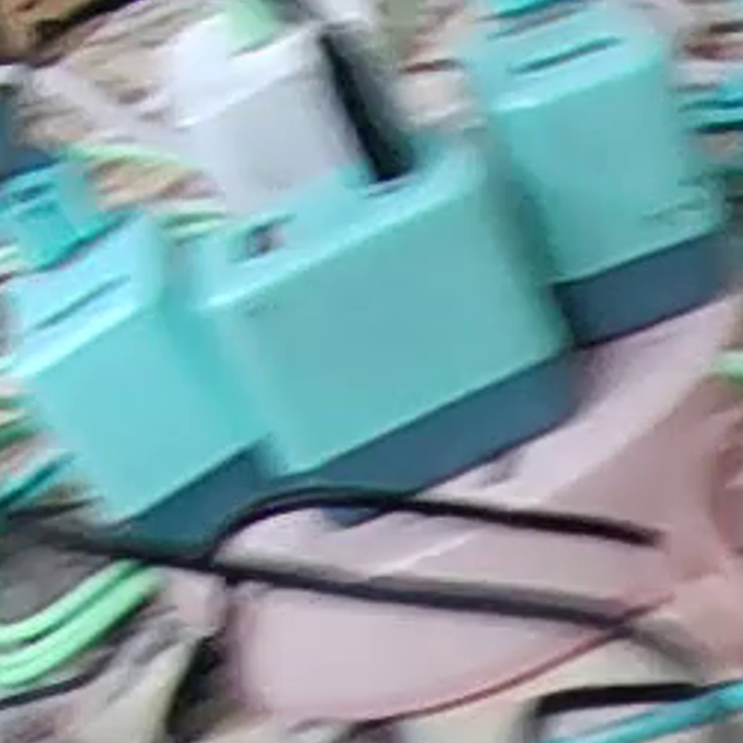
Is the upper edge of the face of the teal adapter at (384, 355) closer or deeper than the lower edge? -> closer
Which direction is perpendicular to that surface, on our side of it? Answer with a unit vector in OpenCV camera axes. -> (0.15, 0.46, -0.87)
